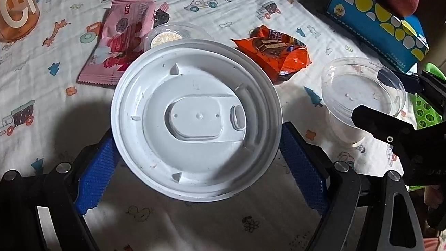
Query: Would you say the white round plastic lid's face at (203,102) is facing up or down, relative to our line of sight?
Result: Up.
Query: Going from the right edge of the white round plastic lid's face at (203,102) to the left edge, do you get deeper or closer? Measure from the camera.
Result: Closer.
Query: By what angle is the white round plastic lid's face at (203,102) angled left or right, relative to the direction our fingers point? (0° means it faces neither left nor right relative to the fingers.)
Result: Right by 11°.
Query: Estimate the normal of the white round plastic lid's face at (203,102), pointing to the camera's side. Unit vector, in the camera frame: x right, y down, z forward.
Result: [0.25, -0.21, -0.94]
